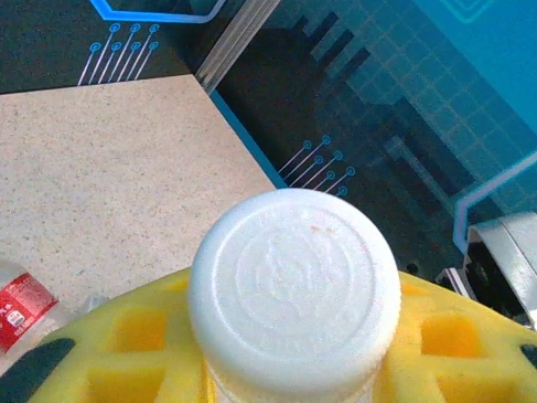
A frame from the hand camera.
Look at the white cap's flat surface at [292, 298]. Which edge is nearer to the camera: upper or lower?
the lower edge
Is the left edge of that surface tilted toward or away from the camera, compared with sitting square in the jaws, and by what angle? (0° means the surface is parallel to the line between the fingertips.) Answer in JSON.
{"direction": "toward", "degrees": 2}
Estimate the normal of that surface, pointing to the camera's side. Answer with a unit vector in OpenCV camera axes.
x=-0.02, y=-0.48, z=-0.88
